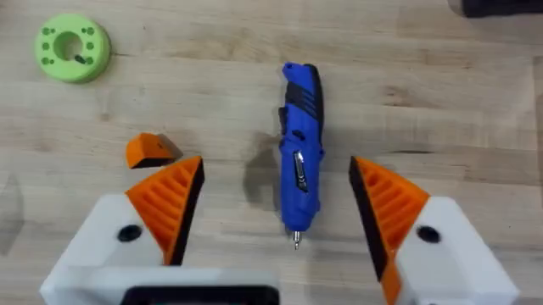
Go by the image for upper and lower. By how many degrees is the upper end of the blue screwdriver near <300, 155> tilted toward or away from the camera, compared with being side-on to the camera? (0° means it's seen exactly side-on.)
away from the camera by 3°
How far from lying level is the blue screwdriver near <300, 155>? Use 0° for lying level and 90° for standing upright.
3°
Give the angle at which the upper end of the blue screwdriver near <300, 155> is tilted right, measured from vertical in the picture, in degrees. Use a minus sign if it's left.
2
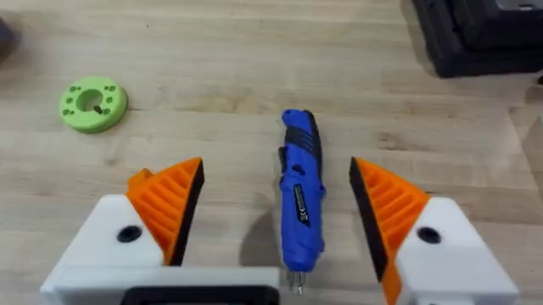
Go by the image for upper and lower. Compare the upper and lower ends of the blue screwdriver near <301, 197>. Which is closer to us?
the lower end
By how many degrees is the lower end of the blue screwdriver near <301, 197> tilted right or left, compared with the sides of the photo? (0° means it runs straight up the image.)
0°
